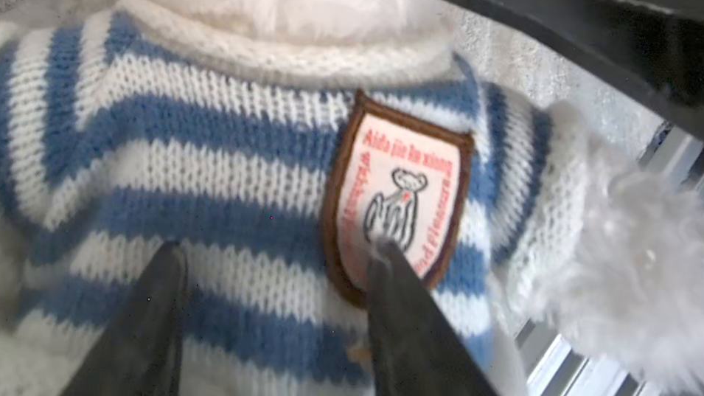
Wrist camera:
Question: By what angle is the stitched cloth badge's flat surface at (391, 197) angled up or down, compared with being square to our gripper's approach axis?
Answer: 36 deg up

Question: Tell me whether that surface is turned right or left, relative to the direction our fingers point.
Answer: right

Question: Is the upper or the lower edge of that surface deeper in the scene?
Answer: the lower edge

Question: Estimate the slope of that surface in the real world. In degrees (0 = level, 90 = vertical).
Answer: 4 deg

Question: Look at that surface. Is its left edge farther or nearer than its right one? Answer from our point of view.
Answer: nearer

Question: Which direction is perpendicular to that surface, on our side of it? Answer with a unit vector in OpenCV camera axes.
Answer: (0.38, 0.21, -0.90)

